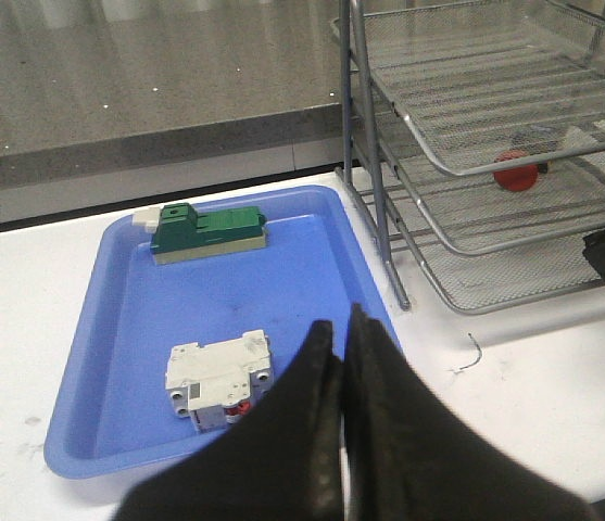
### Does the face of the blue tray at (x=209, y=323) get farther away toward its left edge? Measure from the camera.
Yes

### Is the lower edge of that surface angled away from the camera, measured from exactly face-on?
No

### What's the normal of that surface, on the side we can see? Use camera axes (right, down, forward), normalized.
x=-0.12, y=-0.79, z=-0.61

